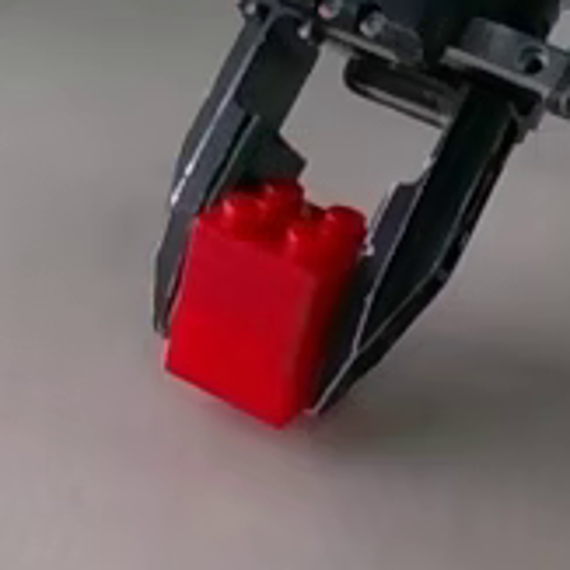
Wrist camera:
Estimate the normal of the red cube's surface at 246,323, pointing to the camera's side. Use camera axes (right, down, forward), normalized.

(-0.46, 0.34, -0.82)

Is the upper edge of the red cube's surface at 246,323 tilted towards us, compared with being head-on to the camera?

yes

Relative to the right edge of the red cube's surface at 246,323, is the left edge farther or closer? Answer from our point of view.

farther

